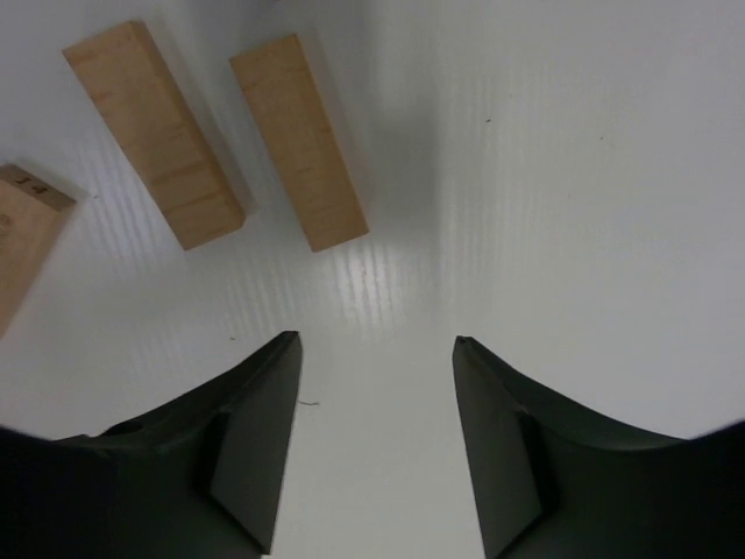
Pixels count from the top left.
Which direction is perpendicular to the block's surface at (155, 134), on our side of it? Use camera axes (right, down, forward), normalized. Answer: [0.13, 0.40, -0.91]
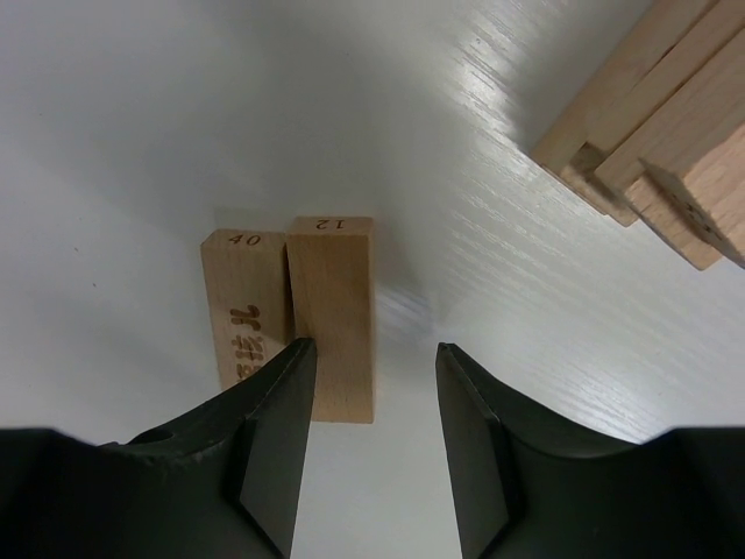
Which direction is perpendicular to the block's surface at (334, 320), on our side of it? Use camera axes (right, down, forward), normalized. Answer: [-0.04, 0.45, -0.89]
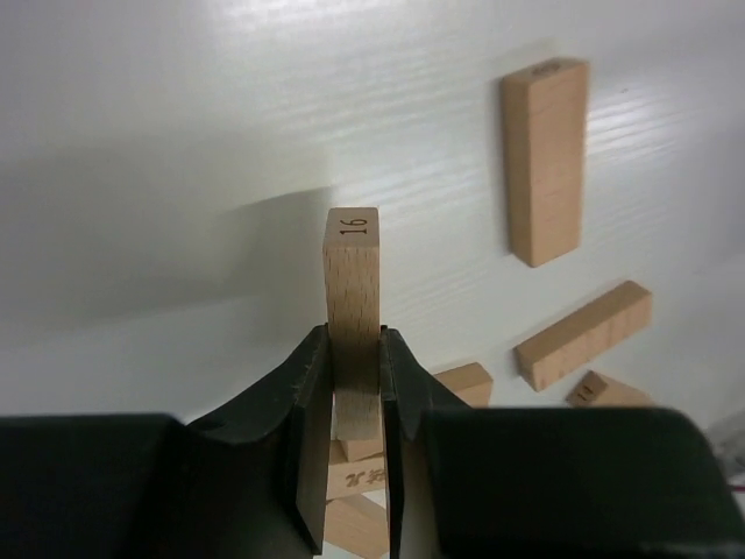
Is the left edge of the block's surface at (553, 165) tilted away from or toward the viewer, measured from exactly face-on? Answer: toward
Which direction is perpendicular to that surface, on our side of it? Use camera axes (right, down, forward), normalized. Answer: [0.36, 0.49, -0.79]
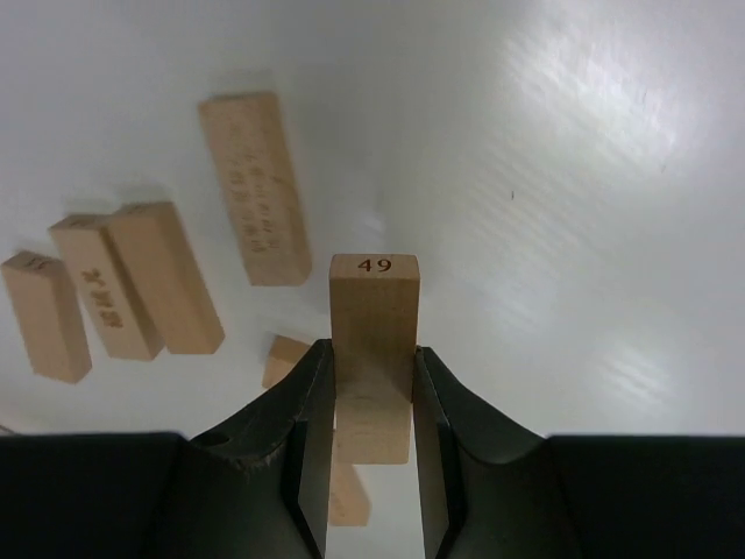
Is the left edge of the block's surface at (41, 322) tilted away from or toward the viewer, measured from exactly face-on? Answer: away
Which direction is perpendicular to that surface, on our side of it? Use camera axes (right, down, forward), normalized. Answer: [-0.12, 0.53, -0.84]
